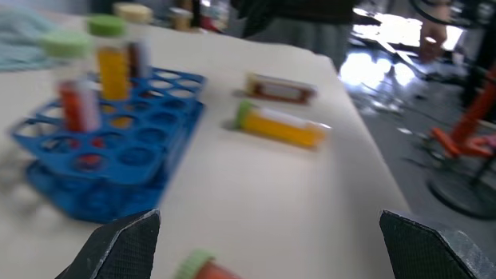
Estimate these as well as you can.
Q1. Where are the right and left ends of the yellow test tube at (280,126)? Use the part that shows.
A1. (324,139) and (237,113)

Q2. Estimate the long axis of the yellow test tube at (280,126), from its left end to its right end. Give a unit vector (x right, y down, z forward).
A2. (0.94, 0.29, -0.15)

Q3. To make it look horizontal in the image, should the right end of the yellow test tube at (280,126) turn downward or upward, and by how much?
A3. turn it 17 degrees upward

